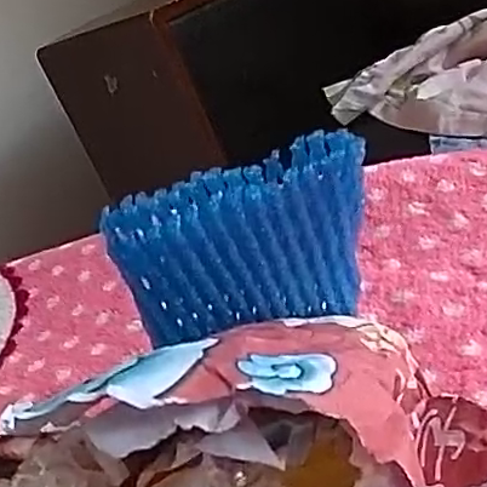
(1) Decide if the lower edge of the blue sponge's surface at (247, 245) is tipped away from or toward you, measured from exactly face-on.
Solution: Away
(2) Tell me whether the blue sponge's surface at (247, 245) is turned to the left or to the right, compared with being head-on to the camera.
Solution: Right
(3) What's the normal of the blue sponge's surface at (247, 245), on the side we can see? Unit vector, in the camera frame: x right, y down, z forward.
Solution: x=0.36, y=0.58, z=-0.73
